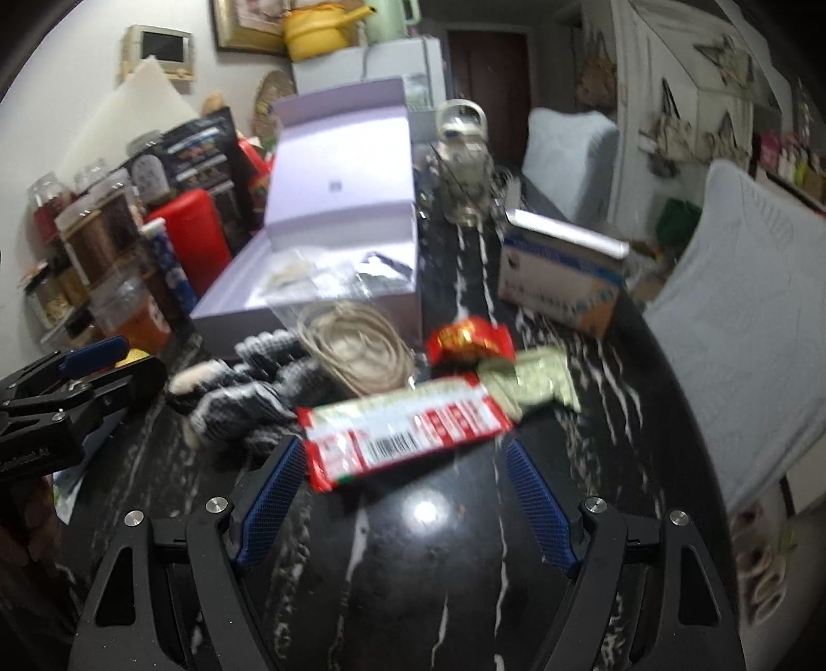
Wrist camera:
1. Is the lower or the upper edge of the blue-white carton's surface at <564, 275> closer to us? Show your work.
Normal (right, down, forward): (-0.65, 0.51, -0.56)
Result: Upper
